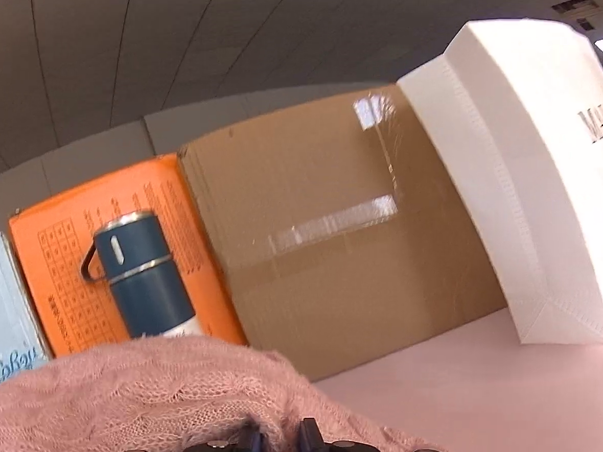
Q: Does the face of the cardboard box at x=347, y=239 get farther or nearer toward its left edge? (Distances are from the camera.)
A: Nearer.
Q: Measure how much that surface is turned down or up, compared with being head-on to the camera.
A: 0°.
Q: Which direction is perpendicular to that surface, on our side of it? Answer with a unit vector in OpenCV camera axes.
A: (0.13, -0.04, -0.99)
